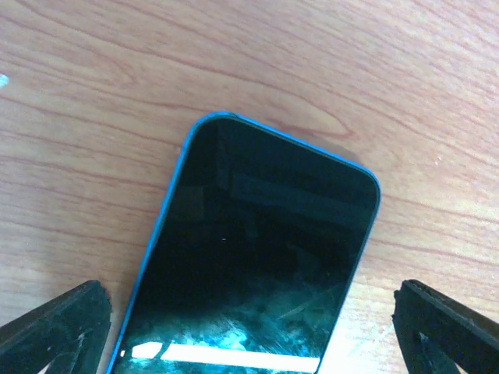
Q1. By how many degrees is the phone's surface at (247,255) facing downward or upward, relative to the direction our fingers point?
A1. 16° upward

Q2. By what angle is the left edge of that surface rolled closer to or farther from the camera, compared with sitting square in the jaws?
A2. 14° closer to the camera

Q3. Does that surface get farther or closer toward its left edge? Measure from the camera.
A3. Closer

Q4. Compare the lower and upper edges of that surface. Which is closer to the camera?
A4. The upper edge

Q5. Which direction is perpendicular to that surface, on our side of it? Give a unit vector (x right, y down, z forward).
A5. (0.23, 0.14, -0.96)

